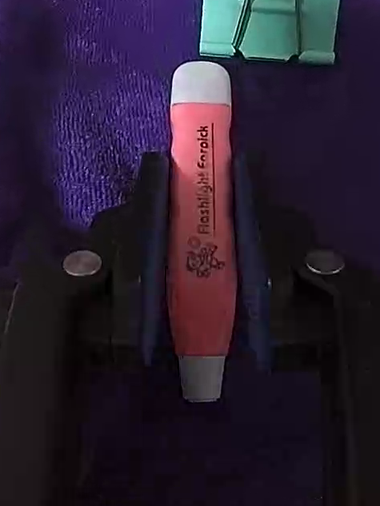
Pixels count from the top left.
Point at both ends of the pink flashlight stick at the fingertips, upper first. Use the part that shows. (195, 61) and (205, 402)
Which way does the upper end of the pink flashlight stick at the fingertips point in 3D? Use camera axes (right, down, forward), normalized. [-0.02, -0.99, 0.14]
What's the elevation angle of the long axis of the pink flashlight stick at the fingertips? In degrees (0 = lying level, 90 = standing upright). 1°
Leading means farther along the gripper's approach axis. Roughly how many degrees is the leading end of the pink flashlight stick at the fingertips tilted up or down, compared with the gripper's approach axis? 42° up
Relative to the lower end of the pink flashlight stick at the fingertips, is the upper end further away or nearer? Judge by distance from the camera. further away
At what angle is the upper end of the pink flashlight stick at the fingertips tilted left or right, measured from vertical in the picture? 2° left
